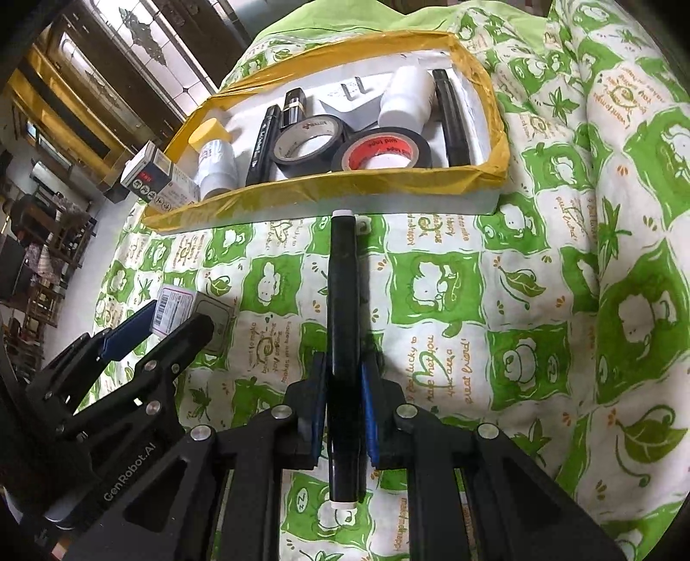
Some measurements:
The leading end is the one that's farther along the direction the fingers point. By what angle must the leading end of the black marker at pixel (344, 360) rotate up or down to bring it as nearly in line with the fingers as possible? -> Turn it 55° down
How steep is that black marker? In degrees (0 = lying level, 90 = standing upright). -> 0°
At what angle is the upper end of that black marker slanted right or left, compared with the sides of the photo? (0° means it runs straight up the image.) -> 1° left
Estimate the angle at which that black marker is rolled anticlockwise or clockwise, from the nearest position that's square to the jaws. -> 1° anticlockwise
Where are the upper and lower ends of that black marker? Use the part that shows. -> (343, 210) and (346, 507)
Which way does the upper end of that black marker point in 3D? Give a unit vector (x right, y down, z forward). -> [-0.01, -0.93, 0.38]
